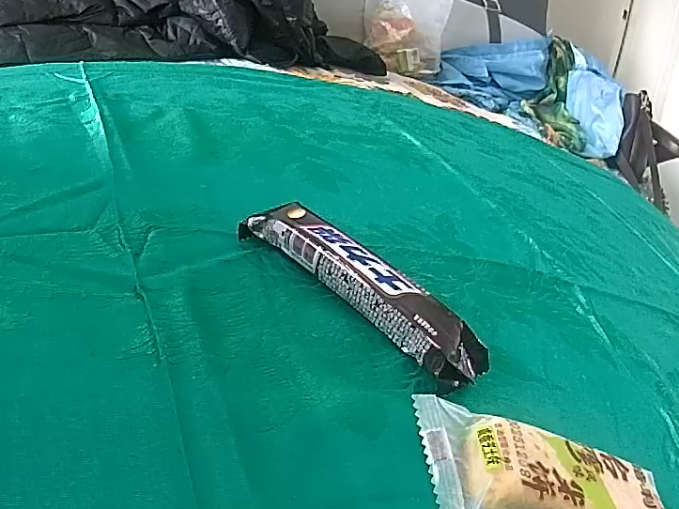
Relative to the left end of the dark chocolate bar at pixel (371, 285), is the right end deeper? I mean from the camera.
no
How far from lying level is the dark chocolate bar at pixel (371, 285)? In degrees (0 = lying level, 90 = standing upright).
2°
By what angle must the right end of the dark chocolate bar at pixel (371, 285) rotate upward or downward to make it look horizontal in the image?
turn it up by 39°
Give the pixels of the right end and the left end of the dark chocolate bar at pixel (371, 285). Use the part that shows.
(479, 379) and (255, 201)
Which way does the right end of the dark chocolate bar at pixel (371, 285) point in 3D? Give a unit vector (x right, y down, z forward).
(0.71, 0.52, -0.47)
